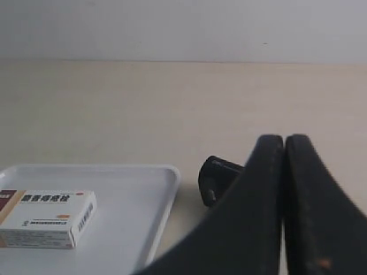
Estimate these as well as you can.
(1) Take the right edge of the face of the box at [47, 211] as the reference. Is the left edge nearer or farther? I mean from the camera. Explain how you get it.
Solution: Normal (right, down, forward): x=-0.16, y=-0.76, z=-0.63
Result: Farther.
